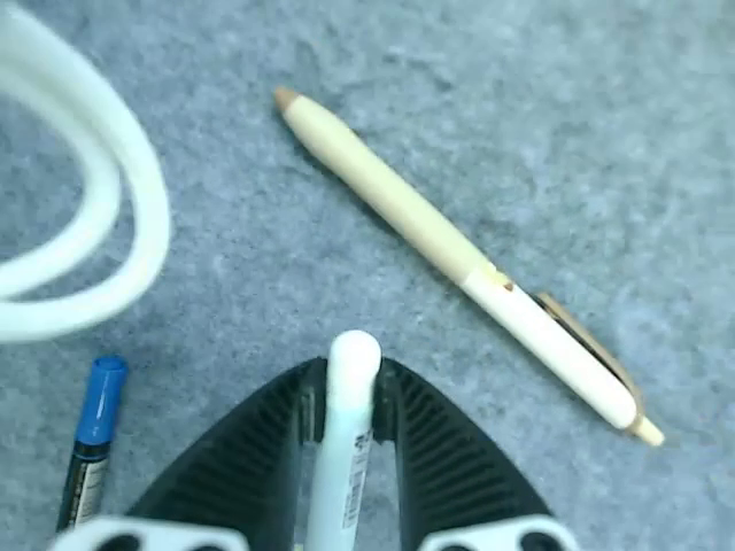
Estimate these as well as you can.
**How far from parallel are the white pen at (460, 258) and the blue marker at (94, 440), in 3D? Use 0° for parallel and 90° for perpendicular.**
67 degrees

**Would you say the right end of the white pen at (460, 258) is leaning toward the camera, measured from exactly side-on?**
No

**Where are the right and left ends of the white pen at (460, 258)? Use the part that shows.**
(665, 439) and (274, 92)

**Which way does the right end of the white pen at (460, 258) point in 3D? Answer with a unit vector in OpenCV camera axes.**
[0.75, 0.64, 0.13]

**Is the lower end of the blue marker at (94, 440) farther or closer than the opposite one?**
Farther

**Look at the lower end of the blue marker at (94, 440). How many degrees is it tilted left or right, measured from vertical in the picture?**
13 degrees left

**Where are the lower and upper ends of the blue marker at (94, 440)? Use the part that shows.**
(74, 531) and (113, 356)

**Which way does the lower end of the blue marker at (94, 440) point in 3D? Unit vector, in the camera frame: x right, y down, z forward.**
[-0.31, 0.93, 0.22]

